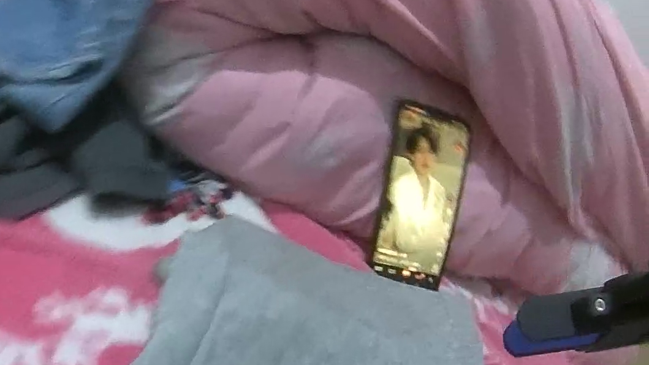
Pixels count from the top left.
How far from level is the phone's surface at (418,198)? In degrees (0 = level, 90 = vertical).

64 degrees

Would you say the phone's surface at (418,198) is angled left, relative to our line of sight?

No

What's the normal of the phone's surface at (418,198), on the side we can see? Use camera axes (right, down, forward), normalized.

x=0.26, y=0.04, z=-0.96

